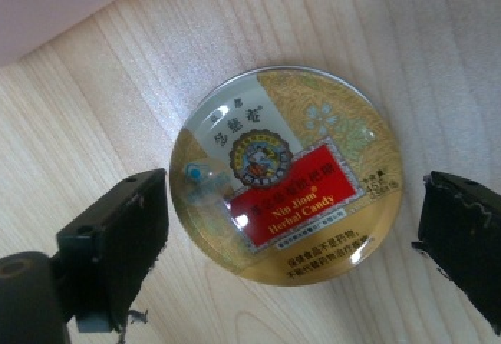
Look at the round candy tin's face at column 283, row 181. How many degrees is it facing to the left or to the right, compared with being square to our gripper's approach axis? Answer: Left by 6°
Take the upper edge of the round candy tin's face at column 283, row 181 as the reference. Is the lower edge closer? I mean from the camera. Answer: Nope
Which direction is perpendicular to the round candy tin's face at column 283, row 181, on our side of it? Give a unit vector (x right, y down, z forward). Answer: x=-0.14, y=0.25, z=-0.96
